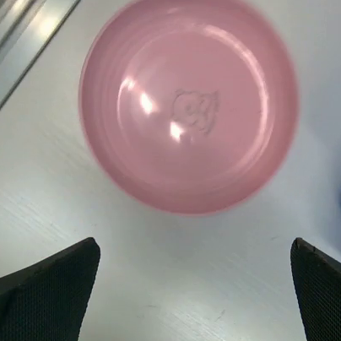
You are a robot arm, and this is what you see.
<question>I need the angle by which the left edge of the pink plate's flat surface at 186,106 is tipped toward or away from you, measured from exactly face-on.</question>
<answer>toward by 6 degrees</answer>
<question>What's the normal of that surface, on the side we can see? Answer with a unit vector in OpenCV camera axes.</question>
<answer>[0.06, 0.10, -0.99]</answer>
